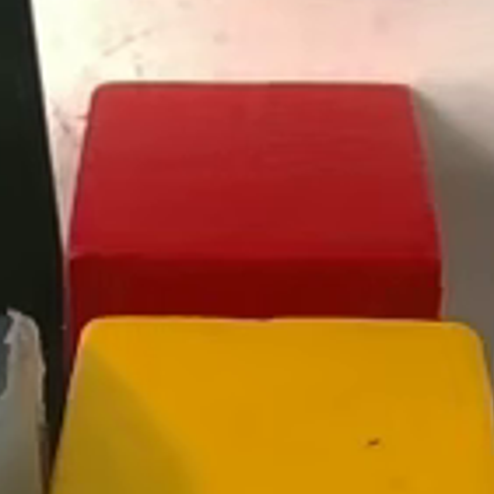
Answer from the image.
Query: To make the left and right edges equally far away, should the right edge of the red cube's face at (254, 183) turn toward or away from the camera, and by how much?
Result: turn it toward the camera by 4 deg
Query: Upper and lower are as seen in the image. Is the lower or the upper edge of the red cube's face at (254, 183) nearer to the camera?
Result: the lower edge
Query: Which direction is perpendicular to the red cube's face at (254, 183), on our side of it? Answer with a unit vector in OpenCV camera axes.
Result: (0.04, -0.84, -0.54)
